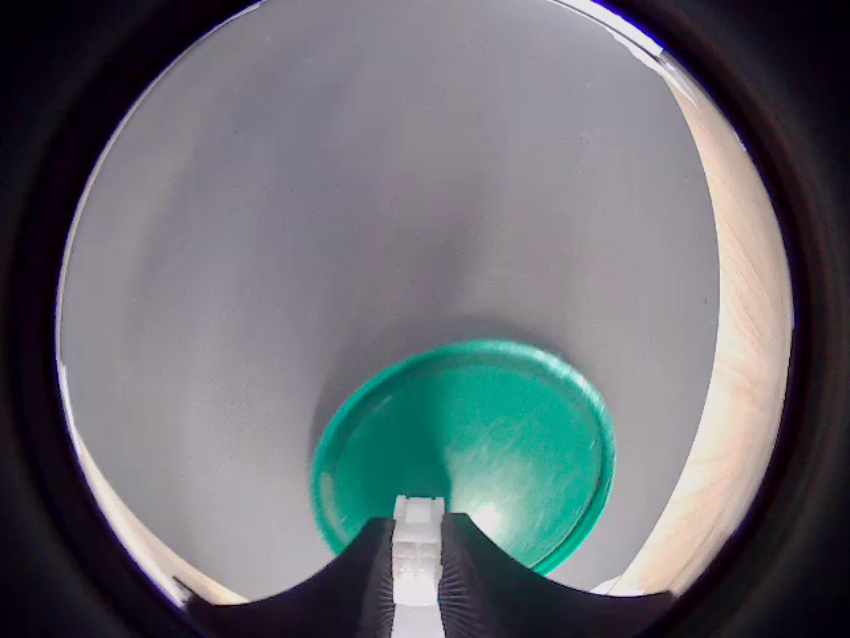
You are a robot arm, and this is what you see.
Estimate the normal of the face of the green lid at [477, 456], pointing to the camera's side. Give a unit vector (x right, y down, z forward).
x=0.06, y=-0.03, z=-1.00
